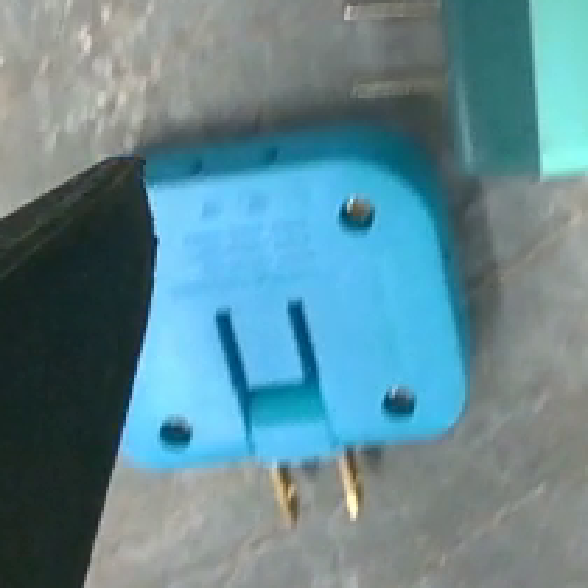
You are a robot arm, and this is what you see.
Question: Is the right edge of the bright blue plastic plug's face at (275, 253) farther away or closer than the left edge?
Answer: closer

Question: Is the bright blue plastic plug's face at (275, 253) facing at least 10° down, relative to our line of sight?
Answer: yes

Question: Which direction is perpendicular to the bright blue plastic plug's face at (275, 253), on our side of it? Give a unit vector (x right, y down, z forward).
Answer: [-0.19, 0.47, -0.86]

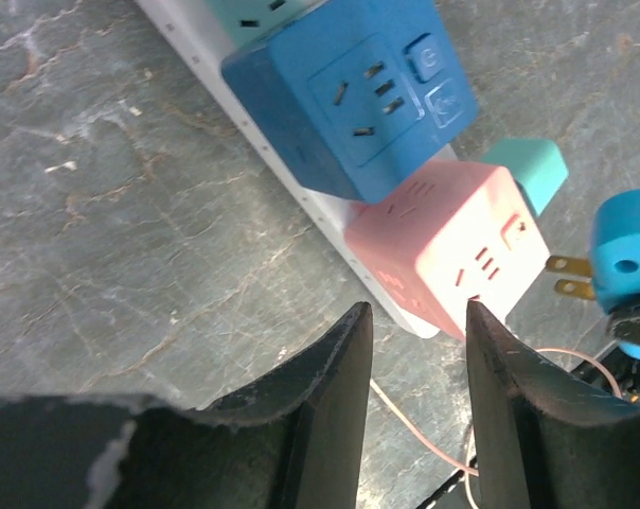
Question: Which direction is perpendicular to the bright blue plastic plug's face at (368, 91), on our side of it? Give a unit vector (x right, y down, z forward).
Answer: [0.40, 0.20, -0.90]

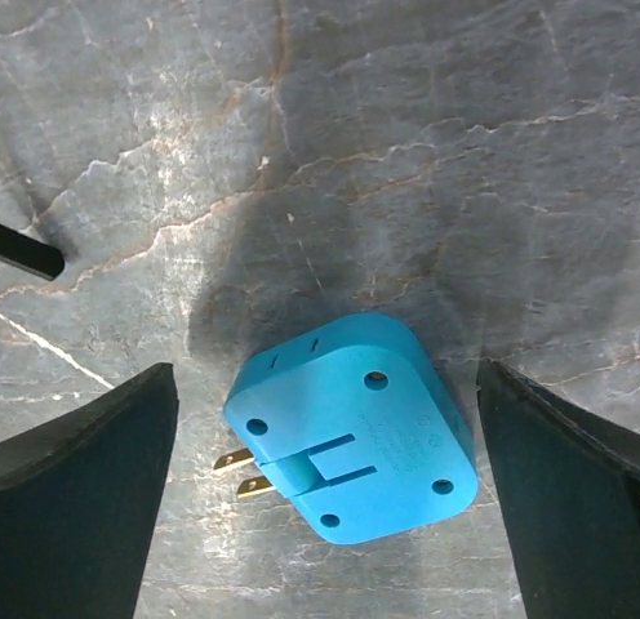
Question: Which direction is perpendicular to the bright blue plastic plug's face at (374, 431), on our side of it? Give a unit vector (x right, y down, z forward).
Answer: [-0.12, 0.49, -0.86]

